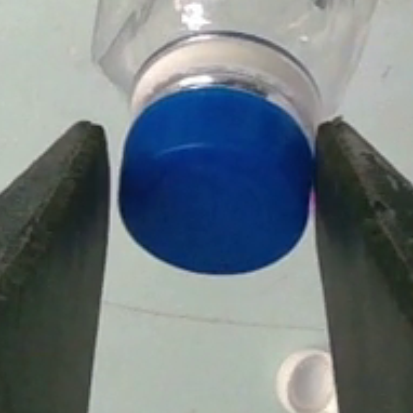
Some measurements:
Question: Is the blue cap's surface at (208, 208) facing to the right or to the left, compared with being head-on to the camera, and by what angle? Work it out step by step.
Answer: Normal (right, down, forward): (-0.07, 0.68, -0.73)
Result: 5 deg left

